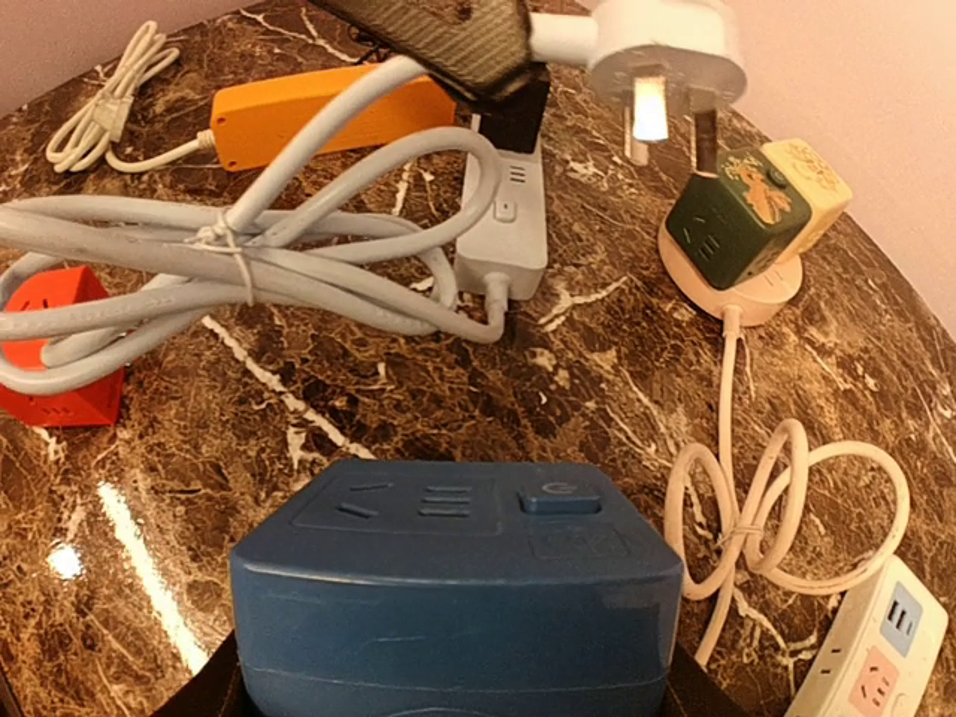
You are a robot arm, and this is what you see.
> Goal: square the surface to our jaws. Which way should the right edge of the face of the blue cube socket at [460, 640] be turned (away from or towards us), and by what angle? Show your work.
Normal (right, down, forward): (0.03, 0.01, -1.00)
Line between the fingertips: (1.00, -0.01, 0.02)
Result: turn it towards us by 1 degree
